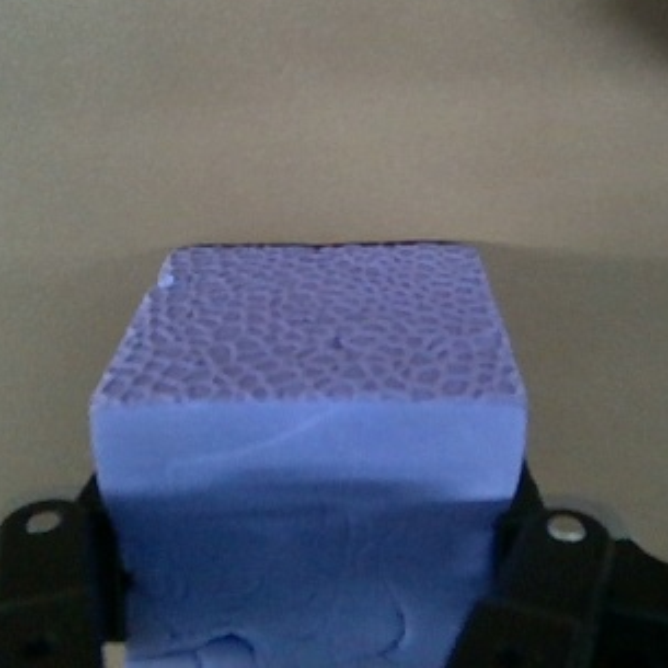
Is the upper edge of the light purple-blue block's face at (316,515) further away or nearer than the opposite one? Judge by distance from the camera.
nearer
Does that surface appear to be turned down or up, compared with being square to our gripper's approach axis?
down
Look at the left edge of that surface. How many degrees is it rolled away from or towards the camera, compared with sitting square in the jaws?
towards by 3°
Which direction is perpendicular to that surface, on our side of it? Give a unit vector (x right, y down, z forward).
(0.01, 0.43, -0.90)
